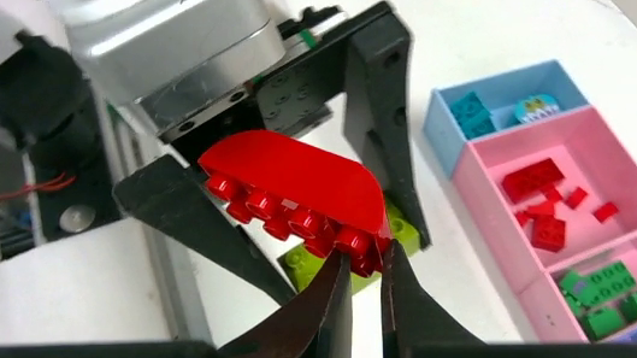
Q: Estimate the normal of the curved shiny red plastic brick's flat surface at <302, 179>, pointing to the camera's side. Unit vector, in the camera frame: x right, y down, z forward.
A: (-0.10, -0.64, -0.77)
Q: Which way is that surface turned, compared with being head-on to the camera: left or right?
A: Left
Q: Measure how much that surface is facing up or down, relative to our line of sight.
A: 40° up
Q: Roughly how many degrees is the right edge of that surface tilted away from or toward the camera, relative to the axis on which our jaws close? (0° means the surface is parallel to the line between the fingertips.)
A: 1° away from the camera
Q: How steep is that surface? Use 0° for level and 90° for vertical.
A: 10°
